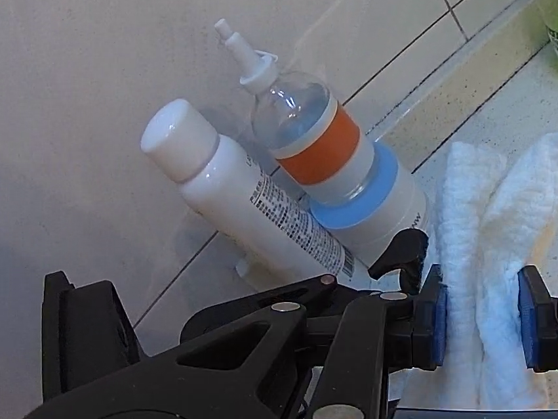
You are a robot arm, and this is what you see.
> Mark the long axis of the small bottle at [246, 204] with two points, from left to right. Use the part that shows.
[152, 117] and [346, 284]
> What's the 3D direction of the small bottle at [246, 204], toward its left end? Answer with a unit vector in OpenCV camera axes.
[-0.65, -0.55, -0.51]
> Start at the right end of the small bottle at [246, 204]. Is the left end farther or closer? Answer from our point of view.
Closer
